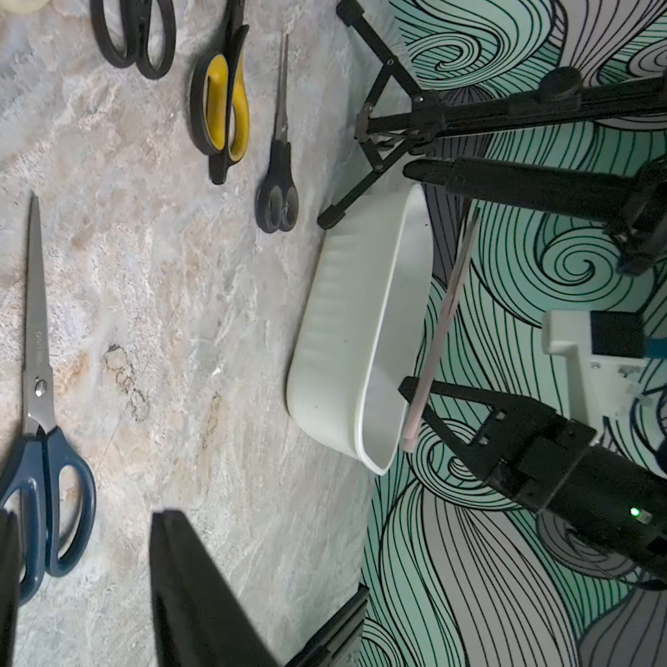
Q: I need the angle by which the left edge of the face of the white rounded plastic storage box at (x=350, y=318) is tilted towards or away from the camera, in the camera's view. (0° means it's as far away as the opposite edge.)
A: away from the camera by 26°
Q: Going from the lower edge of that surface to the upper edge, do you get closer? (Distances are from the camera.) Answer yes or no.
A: no
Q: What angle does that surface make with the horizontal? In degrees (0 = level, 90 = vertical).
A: 78°
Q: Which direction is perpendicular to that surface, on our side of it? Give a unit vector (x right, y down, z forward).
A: x=-0.44, y=-0.29, z=-0.85
